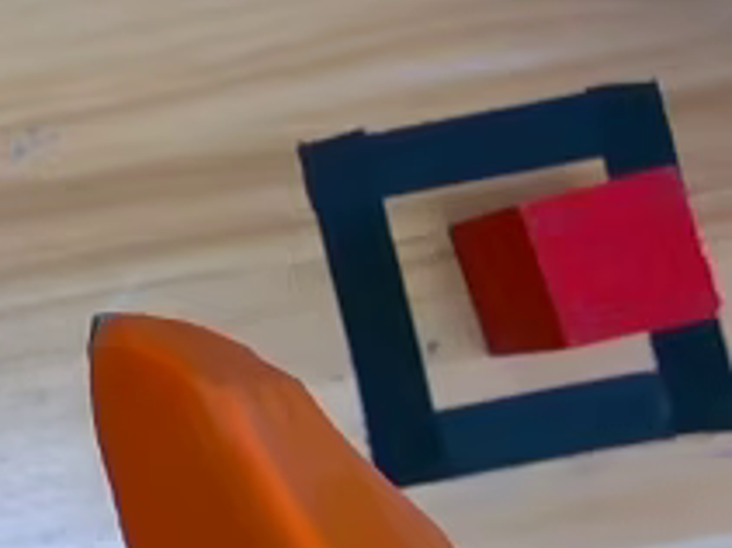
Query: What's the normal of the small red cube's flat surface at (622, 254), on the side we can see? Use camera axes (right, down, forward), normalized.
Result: (0.43, -0.11, -0.90)
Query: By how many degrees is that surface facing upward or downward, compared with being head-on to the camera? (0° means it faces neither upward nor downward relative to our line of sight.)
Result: Upward by 8 degrees.
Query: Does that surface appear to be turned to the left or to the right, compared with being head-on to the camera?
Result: To the right.
